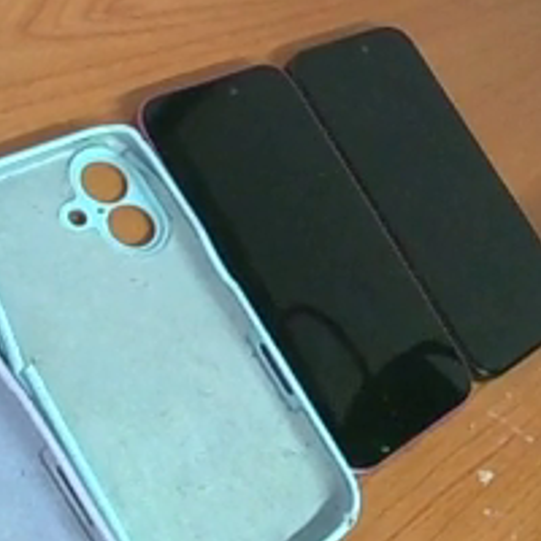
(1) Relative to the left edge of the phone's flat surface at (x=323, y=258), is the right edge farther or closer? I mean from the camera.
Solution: farther
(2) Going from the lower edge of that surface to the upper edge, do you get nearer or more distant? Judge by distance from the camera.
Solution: more distant
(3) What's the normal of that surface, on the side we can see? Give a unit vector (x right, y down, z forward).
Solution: [0.45, -0.39, -0.80]
